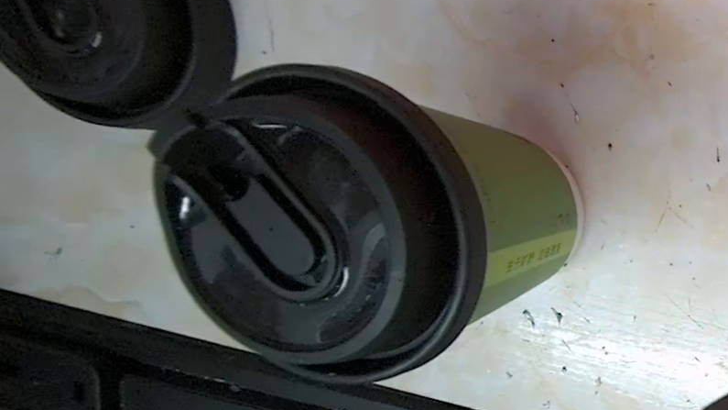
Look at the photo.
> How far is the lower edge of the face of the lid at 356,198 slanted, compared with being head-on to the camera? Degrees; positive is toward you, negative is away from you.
-6
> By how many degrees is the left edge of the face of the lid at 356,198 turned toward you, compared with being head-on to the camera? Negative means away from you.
-39
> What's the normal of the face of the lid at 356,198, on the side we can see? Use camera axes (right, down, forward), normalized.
x=-0.63, y=0.09, z=-0.78
